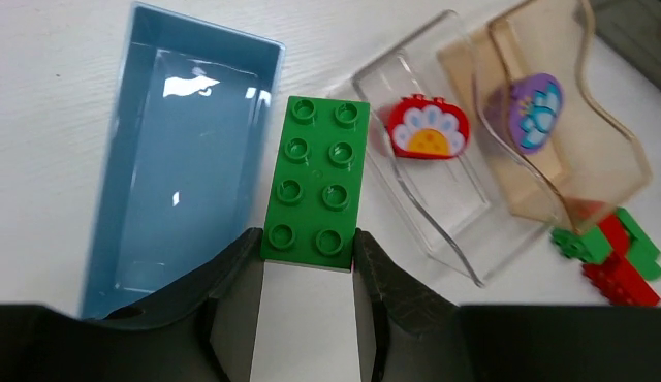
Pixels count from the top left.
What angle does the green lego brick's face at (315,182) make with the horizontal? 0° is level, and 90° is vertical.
31°
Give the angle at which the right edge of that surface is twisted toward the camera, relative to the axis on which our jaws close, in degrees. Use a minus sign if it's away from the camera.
1
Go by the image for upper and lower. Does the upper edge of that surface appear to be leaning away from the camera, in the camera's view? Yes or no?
yes
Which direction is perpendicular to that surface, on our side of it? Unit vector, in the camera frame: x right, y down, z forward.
x=-0.01, y=-0.35, z=-0.94
